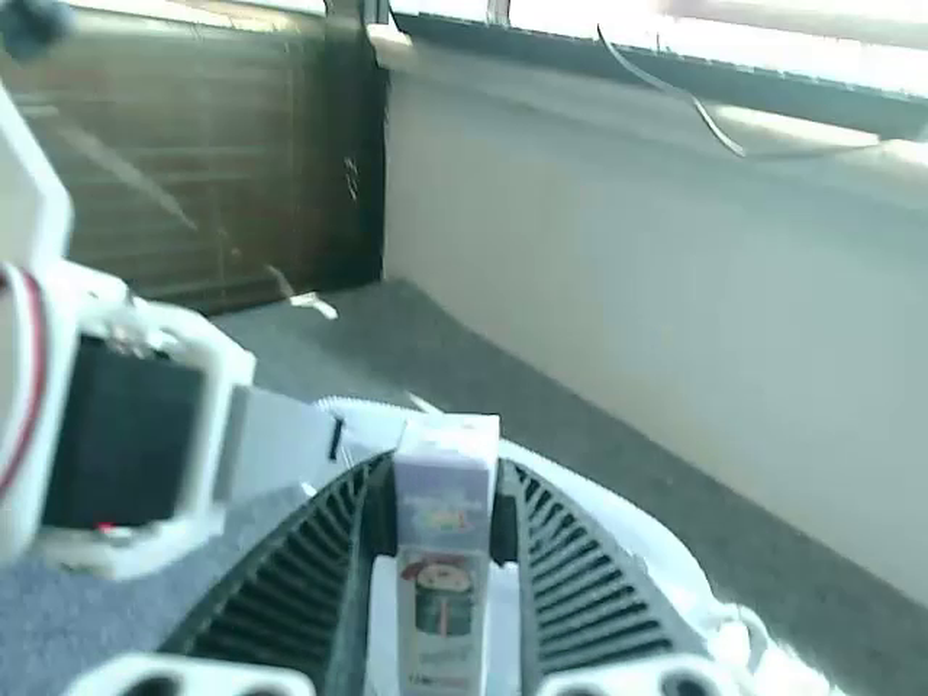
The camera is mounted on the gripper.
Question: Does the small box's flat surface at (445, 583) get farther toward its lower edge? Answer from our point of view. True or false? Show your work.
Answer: Normal (right, down, forward): [-0.01, 0.46, -0.89]
Result: True

